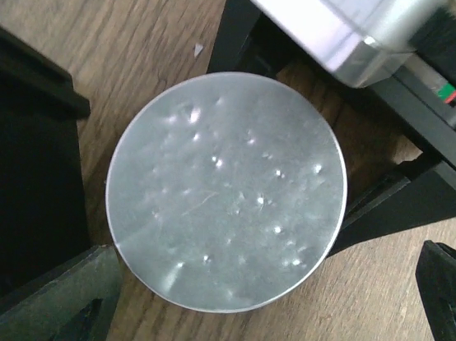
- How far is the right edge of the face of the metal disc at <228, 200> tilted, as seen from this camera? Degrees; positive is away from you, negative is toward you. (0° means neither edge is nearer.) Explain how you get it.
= Normal (right, down, forward): x=-0.09, y=-0.22, z=-0.97
Result: -5
